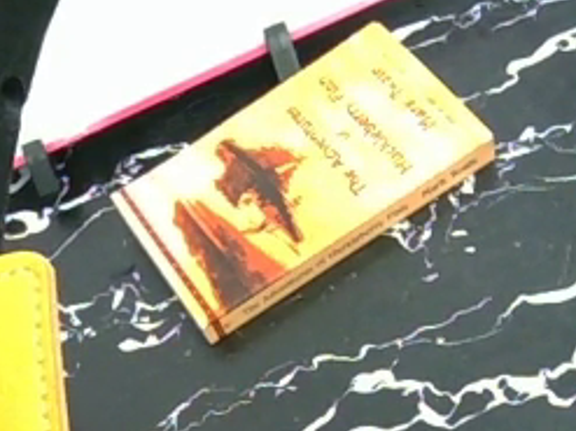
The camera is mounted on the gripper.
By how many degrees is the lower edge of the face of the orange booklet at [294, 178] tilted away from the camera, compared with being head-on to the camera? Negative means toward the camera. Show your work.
Normal (right, down, forward): (-0.19, -0.57, -0.80)
Result: -38
